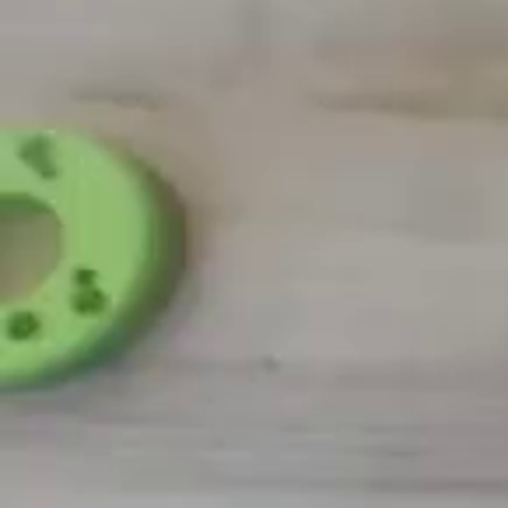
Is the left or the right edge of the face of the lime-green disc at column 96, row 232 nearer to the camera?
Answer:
right
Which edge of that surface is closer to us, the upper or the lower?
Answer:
lower
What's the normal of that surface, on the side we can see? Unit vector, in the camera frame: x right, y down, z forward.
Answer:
x=-0.38, y=-0.24, z=-0.89
